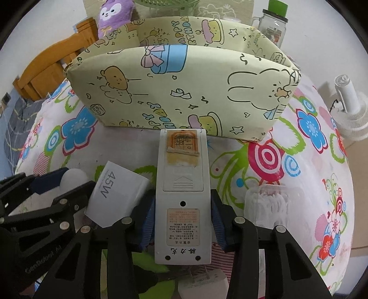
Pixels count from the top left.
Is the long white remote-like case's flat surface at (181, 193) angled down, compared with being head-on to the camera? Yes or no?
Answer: no
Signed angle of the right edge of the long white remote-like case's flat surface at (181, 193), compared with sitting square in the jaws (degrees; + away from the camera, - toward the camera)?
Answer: -2
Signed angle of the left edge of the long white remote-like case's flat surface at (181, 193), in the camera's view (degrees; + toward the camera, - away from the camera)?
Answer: -3
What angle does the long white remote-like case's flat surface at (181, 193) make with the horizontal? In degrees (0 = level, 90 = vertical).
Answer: 0°
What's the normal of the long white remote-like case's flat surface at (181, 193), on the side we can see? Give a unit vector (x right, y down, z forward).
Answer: x=-0.03, y=-0.46, z=-0.89
